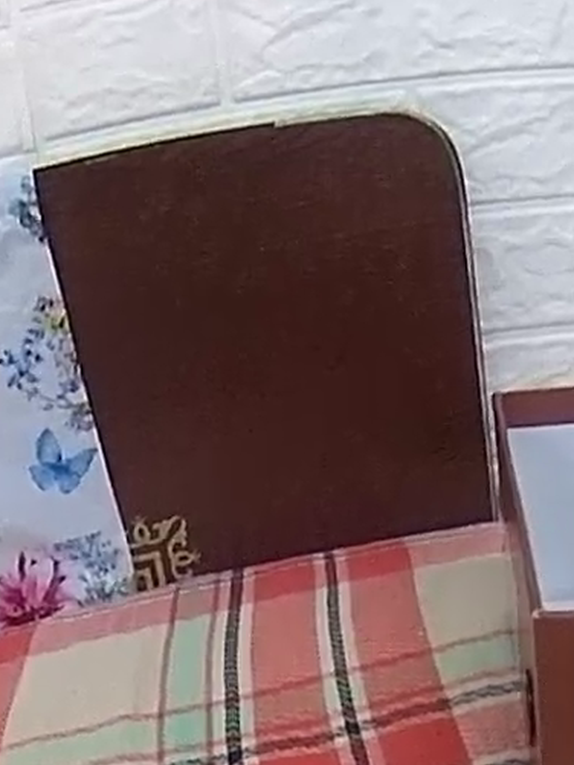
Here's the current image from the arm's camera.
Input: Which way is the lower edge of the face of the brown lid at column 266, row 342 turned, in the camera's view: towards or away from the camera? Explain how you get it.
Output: Normal (right, down, forward): (0.06, 0.20, -0.98)
Result: Away from the camera
